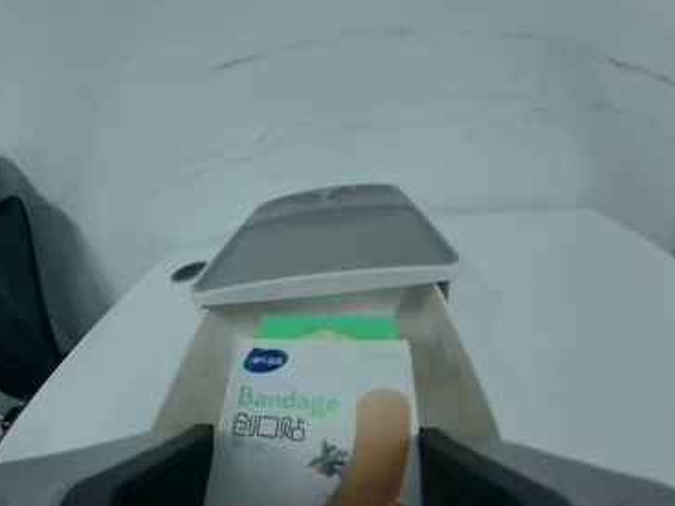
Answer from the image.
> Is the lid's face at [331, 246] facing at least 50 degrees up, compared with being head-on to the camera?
Yep.
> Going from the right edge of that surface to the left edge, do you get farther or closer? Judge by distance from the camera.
Farther.
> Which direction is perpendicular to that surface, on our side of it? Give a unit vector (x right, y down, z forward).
[-0.12, -0.89, -0.44]
